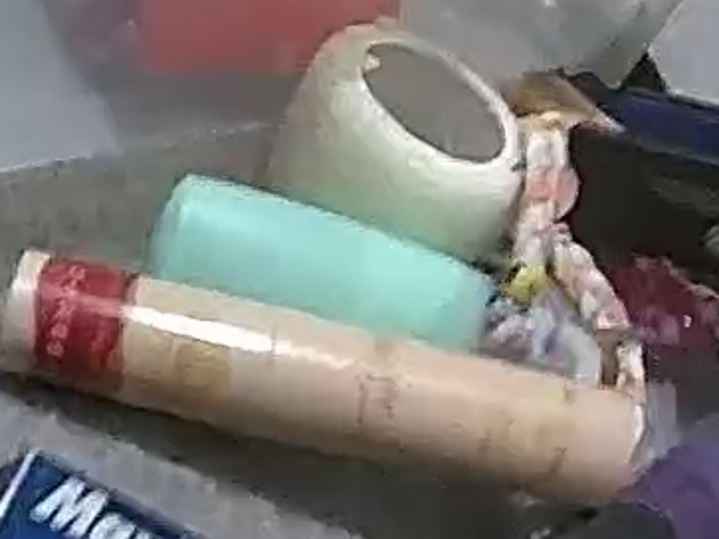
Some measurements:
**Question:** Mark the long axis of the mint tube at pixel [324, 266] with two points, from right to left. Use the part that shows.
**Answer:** [491, 317] and [155, 217]

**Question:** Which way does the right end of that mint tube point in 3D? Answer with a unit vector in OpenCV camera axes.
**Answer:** x=0.92, y=0.26, z=0.28

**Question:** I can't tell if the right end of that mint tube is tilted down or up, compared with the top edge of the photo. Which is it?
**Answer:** Down.

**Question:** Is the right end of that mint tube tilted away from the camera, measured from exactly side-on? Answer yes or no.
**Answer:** Yes.

